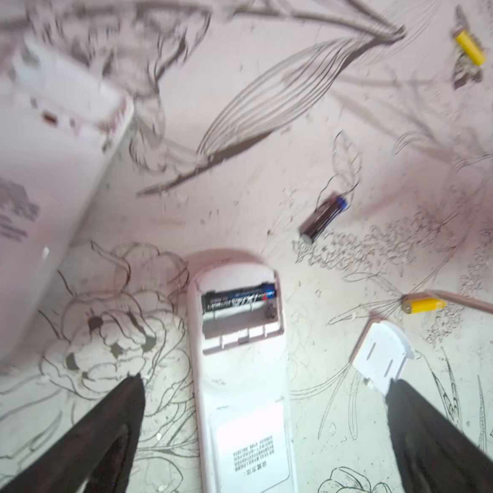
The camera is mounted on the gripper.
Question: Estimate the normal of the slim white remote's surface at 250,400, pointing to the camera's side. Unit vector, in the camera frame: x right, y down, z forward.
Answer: (0.37, -0.03, -0.93)

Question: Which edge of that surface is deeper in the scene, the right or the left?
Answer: The right edge

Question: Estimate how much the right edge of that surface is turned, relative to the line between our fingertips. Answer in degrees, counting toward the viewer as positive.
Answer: -25

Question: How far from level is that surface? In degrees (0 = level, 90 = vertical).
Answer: 0 degrees

